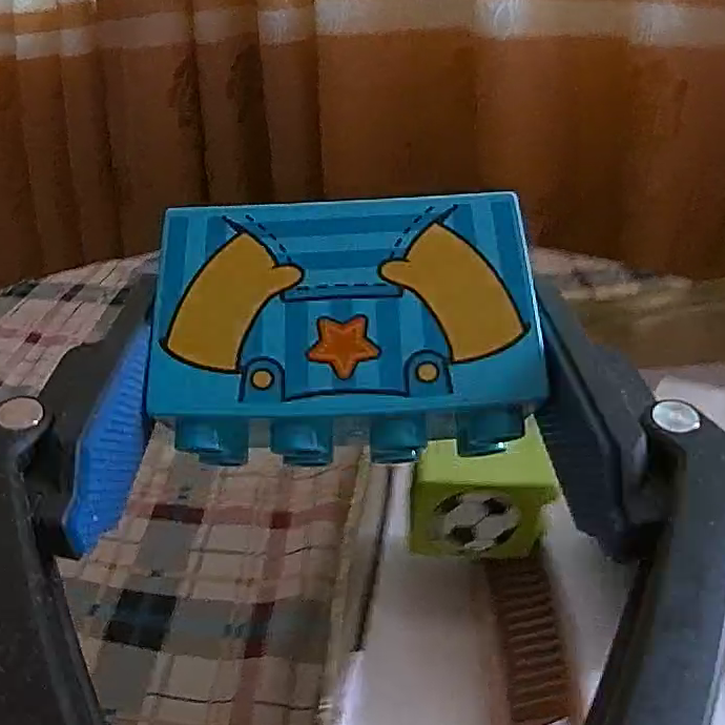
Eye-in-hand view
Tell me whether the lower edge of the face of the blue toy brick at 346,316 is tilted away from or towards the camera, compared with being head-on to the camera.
Towards
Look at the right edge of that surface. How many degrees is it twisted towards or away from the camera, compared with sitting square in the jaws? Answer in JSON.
{"direction": "towards", "degrees": 3}
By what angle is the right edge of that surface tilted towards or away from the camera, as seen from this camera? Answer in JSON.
{"direction": "towards", "degrees": 3}
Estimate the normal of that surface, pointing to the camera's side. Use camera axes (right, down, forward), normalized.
(-0.03, -0.27, -0.96)
